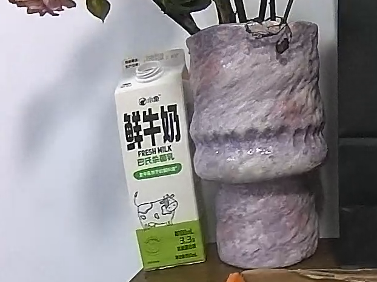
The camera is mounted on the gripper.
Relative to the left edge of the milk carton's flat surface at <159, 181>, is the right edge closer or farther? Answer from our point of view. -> Closer.
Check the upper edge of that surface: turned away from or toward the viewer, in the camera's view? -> Toward.
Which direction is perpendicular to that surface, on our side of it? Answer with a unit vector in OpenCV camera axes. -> [-0.15, 0.10, -0.98]
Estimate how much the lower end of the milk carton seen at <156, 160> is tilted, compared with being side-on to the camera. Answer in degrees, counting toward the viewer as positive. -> -6
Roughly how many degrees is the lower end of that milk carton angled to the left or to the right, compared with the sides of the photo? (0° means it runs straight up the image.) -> Right by 8°.
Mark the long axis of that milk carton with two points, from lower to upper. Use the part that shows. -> <174, 267> and <145, 54>
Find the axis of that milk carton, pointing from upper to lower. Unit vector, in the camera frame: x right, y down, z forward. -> [0.14, 0.99, 0.07]
